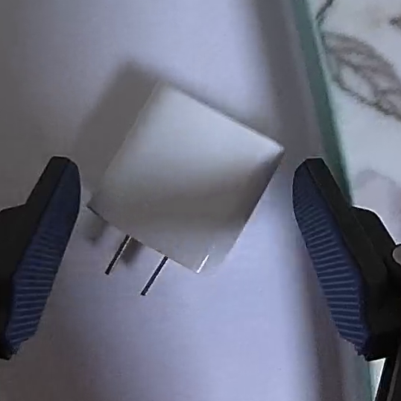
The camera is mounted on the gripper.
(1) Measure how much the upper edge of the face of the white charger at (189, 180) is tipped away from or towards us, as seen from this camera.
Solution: 5 degrees away
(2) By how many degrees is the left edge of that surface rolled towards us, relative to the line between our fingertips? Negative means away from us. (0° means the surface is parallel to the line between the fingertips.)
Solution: -2
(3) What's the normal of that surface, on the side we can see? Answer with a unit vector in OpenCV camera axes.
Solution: x=0.01, y=-0.04, z=-1.00
